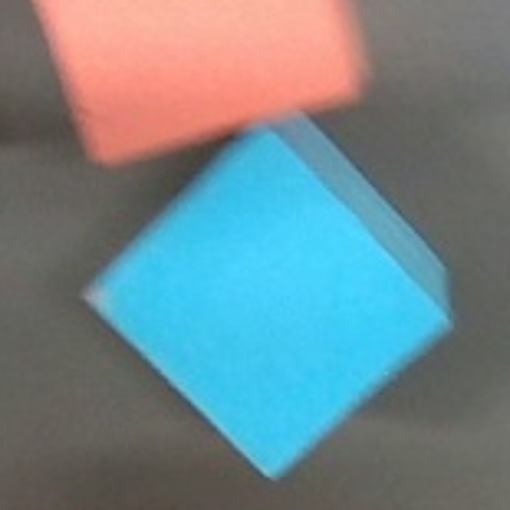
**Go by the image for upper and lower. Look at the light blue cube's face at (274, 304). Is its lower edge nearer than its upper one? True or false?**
False.

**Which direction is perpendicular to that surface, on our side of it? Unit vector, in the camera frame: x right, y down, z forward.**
x=-0.15, y=0.22, z=-0.96

